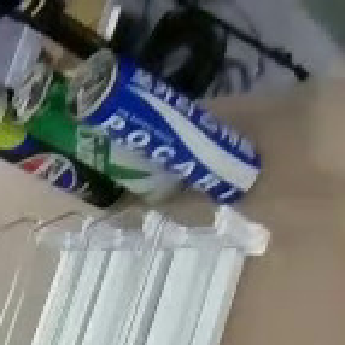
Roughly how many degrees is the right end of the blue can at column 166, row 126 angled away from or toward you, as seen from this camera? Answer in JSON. {"direction": "away", "degrees": 30}
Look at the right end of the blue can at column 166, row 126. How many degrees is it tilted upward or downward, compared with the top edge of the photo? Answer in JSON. {"direction": "down", "degrees": 32}
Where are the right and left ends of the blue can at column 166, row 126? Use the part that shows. column 253, row 183 and column 76, row 74
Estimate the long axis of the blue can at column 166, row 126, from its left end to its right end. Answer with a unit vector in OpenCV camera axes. [0.73, 0.44, 0.53]
